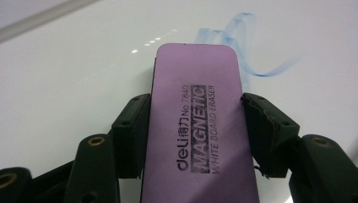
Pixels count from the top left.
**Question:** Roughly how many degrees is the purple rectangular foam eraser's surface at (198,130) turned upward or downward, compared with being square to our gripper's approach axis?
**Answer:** up by 43 deg

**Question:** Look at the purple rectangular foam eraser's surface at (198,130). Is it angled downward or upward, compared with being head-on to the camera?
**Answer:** up

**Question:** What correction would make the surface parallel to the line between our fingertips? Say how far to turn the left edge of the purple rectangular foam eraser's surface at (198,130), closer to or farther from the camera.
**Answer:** turn it farther from the camera by 2 deg

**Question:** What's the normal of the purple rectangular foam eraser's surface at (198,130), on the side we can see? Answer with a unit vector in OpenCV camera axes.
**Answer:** x=0.03, y=-0.43, z=-0.90

